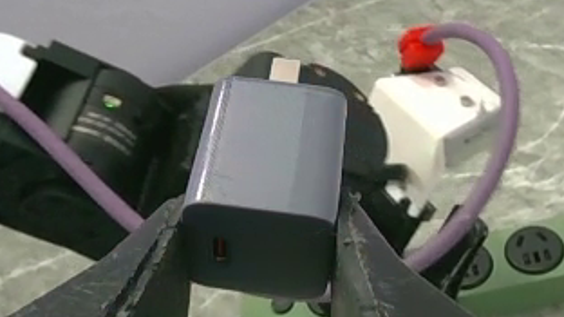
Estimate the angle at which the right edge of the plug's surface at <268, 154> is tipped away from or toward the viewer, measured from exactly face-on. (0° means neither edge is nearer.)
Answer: Away by 4 degrees
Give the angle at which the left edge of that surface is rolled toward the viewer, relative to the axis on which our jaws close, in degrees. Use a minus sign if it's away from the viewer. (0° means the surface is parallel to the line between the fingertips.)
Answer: 4
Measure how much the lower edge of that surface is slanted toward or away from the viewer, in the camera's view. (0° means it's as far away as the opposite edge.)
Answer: Toward by 37 degrees
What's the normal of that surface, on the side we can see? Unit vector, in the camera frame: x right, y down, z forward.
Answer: [0.06, -0.60, -0.80]
